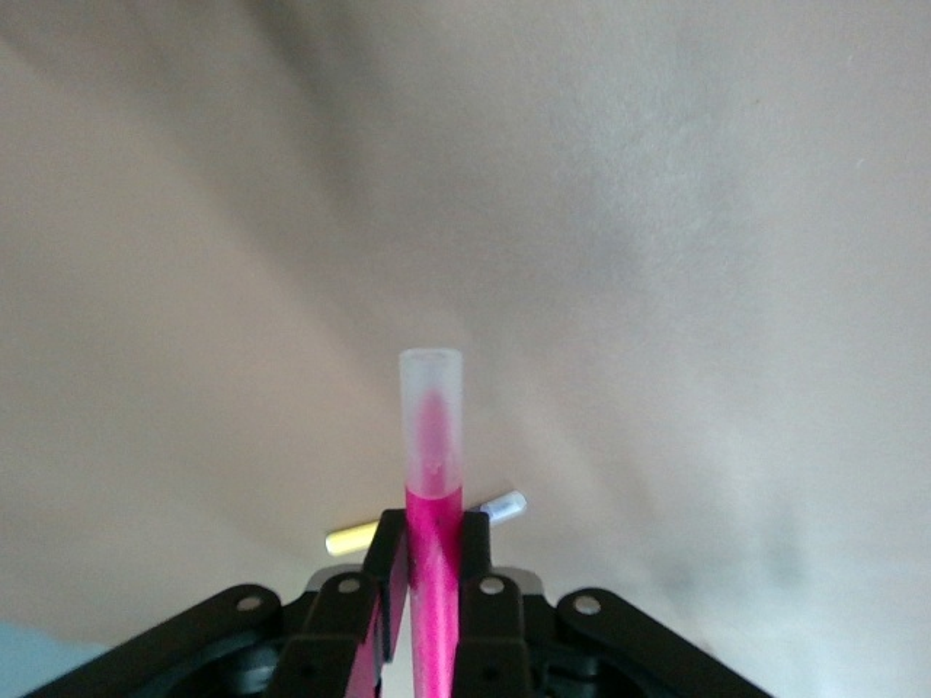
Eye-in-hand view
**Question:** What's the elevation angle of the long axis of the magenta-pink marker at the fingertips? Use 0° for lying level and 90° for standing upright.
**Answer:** 34 degrees

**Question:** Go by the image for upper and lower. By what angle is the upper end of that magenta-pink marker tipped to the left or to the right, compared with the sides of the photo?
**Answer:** 0 degrees

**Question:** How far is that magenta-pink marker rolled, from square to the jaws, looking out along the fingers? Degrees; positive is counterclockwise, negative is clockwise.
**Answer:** -2

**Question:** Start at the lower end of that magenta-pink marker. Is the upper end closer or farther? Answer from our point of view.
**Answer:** Closer

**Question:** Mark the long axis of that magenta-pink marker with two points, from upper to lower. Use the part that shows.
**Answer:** column 435, row 349 and column 435, row 697

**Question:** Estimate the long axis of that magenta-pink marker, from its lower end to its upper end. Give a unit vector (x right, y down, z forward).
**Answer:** (0.01, -0.98, -0.19)

